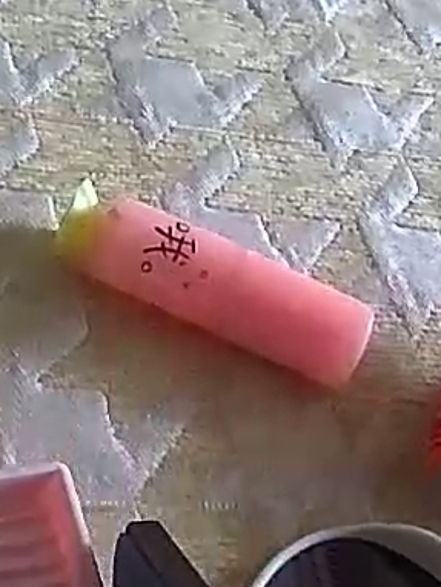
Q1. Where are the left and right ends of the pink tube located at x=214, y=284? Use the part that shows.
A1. x=63, y=215 and x=363, y=354

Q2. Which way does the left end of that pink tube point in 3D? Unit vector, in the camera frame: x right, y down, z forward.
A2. x=-0.90, y=-0.41, z=-0.11

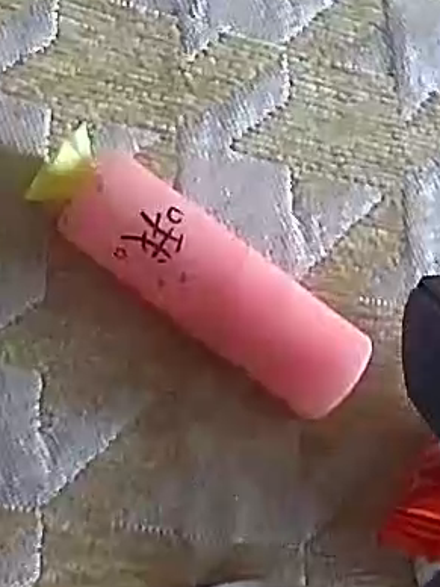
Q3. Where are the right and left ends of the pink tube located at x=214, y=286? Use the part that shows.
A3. x=350, y=391 and x=80, y=178

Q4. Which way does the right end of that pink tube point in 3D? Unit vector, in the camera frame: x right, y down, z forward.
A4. x=0.77, y=0.61, z=0.19

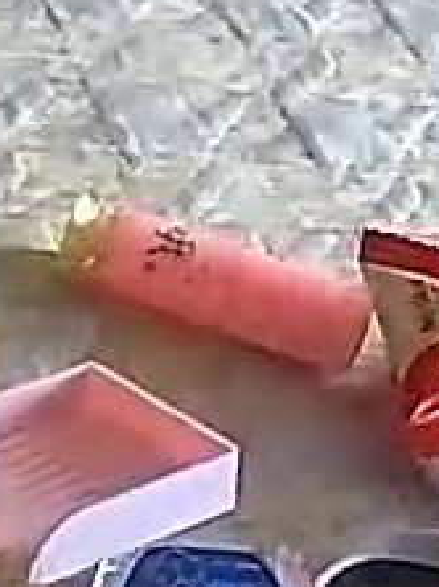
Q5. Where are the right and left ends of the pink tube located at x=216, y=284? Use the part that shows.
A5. x=370, y=336 and x=60, y=233

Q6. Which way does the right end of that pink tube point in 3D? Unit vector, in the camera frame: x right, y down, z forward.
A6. x=0.95, y=0.31, z=0.06

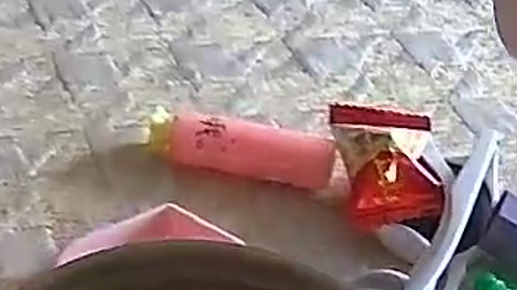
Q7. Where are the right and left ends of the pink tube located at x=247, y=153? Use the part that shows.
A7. x=348, y=171 and x=146, y=135

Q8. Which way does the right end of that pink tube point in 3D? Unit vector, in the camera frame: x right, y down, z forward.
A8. x=0.98, y=0.17, z=-0.08

